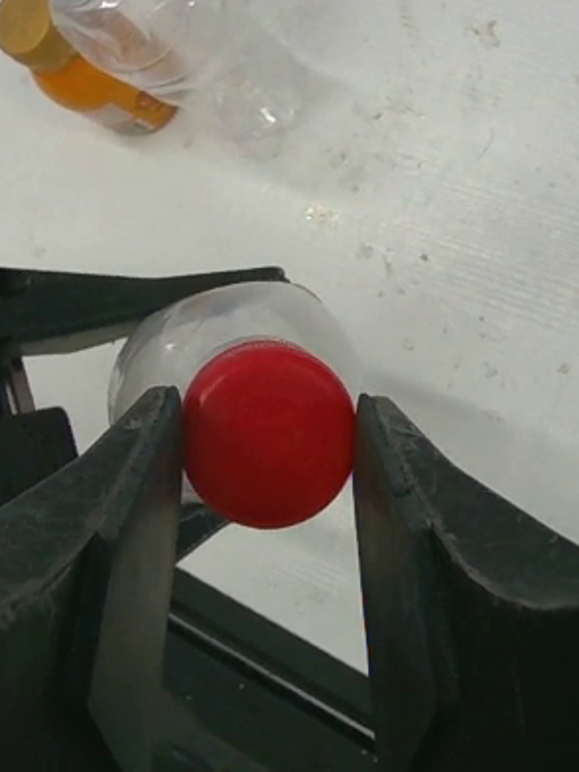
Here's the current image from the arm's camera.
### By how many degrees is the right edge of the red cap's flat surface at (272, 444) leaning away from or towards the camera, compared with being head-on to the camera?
6° away from the camera.

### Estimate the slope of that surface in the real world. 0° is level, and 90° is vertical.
30°.

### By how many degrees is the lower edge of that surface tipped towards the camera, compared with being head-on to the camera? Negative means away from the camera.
-15

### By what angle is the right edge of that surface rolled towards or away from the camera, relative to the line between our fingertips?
6° away from the camera.

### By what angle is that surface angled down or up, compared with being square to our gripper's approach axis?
44° up.

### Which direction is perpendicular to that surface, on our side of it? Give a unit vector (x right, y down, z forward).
(0.12, 0.20, -0.97)

